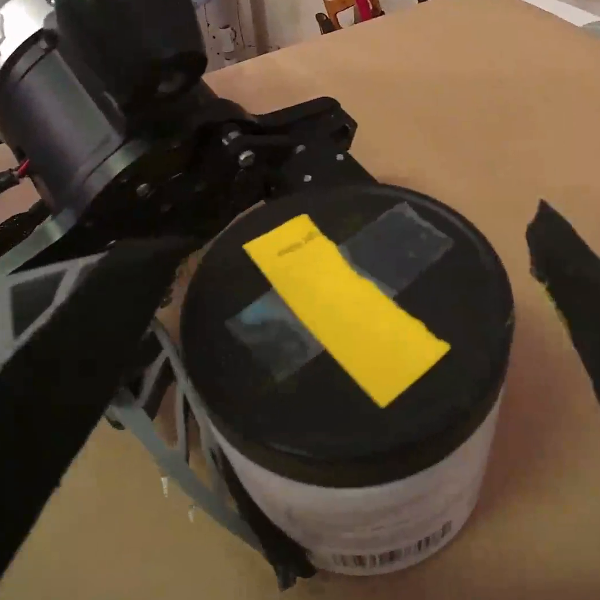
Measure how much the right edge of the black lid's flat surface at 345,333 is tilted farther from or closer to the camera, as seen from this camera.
closer by 5 degrees

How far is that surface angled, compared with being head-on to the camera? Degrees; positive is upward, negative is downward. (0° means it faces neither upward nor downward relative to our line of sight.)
30

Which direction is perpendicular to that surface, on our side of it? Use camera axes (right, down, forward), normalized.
(-0.14, -0.54, -0.83)

